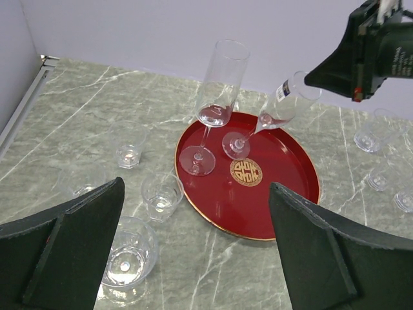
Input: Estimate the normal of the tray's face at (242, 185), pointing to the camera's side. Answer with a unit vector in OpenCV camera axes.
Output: [0.23, -0.59, -0.77]
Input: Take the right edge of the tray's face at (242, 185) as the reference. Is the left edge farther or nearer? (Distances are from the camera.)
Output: nearer
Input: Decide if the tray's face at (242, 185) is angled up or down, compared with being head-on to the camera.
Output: up
